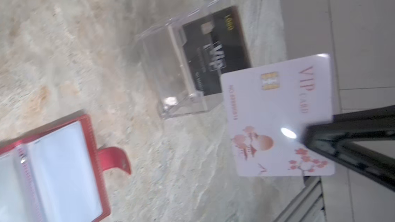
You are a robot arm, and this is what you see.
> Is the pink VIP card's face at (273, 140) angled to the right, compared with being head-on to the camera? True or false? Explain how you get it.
Normal (right, down, forward): x=0.22, y=0.34, z=-0.91
Result: True
